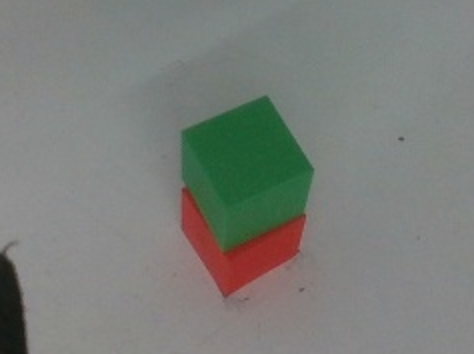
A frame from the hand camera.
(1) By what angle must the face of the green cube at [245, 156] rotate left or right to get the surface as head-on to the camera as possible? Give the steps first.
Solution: Normal (right, down, forward): (0.01, -0.44, -0.90)
Result: Turn it left by 1 deg.
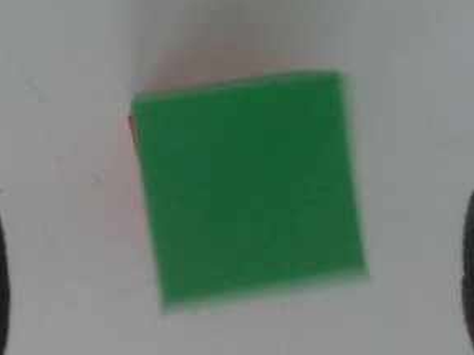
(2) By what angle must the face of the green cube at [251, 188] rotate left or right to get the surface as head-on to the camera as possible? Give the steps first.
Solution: Normal (right, down, forward): (0.10, 0.23, -0.97)
Result: Turn it left by 7 deg.
